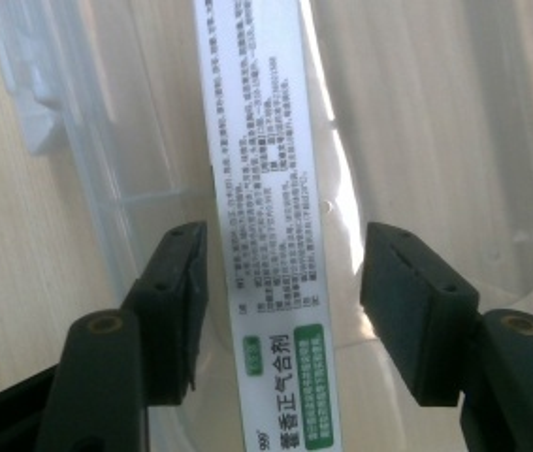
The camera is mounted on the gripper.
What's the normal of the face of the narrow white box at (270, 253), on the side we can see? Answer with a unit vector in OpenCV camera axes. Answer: [0.06, 0.09, -0.99]
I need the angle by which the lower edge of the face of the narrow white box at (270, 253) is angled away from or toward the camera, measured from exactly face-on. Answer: 9° away
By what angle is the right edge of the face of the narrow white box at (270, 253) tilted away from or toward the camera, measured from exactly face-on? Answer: 4° away
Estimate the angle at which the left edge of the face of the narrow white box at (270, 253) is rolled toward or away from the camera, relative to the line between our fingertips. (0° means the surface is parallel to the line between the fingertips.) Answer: 0°
